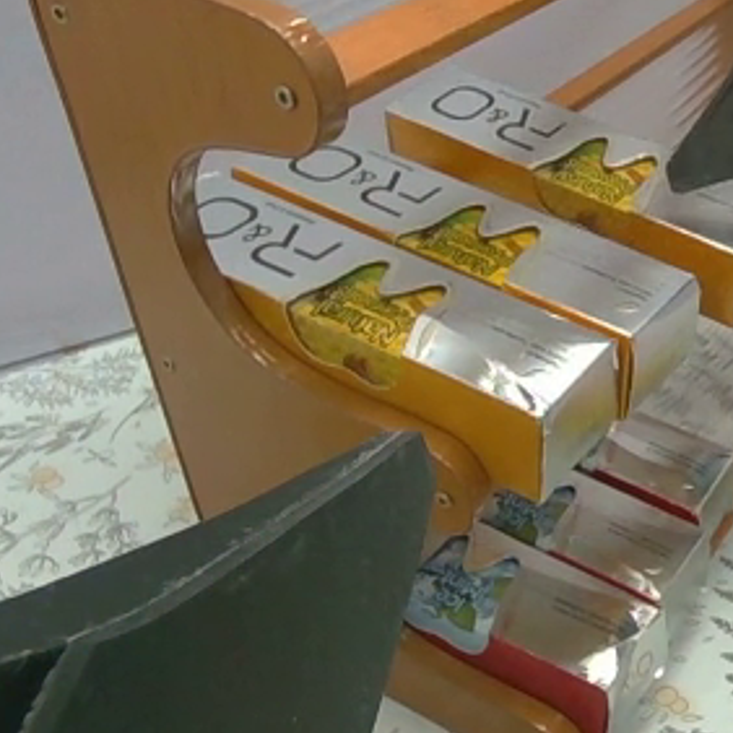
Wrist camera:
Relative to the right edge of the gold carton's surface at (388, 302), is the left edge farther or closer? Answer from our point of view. Farther.
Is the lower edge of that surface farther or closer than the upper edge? Closer.
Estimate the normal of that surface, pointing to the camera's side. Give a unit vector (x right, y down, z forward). [-0.13, -0.74, -0.66]
